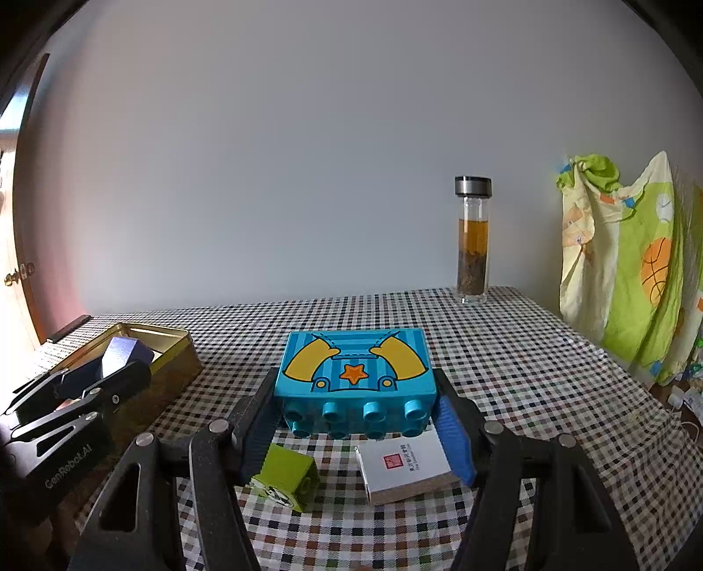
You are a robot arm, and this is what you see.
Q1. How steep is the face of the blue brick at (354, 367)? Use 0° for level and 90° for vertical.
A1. 14 degrees.

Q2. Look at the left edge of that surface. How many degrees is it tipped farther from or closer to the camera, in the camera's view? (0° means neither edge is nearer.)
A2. Farther by 4 degrees.

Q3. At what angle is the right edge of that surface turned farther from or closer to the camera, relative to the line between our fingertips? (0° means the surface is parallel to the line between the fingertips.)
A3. Closer by 3 degrees.

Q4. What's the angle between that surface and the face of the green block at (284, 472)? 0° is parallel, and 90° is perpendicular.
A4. 14 degrees.

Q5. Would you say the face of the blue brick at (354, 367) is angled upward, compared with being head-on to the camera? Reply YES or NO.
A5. YES

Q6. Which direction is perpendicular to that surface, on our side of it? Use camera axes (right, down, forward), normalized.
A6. x=-0.06, y=-0.84, z=-0.54

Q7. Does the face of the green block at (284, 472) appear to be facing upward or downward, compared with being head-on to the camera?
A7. Up.

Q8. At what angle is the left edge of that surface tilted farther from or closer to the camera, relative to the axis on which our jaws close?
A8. Farther by 4 degrees.

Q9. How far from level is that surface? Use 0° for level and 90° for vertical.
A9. 1 degree.

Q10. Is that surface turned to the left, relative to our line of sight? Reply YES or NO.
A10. YES

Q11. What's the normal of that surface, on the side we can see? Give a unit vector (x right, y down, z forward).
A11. x=-0.08, y=-0.95, z=-0.31

